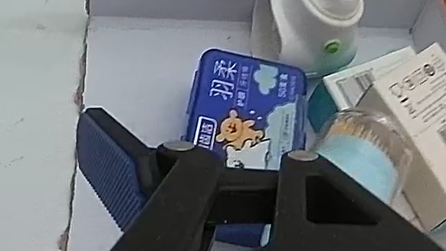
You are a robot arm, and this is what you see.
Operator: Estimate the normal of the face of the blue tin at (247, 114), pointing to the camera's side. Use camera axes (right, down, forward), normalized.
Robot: x=0.23, y=-0.48, z=-0.85
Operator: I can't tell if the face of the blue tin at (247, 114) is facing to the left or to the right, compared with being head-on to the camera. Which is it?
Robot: To the right
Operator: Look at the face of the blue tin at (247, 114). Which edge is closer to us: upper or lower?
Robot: The lower edge
